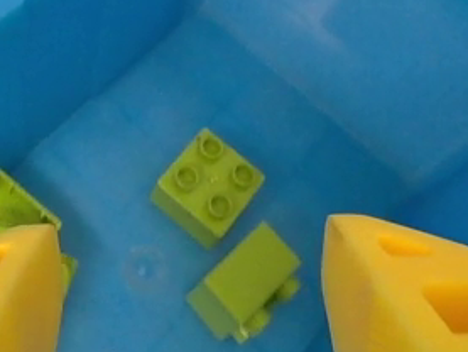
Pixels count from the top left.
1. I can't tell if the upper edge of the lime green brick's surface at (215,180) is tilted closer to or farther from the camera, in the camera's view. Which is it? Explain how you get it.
Normal (right, down, forward): [0.27, -0.34, -0.90]
Result: Farther
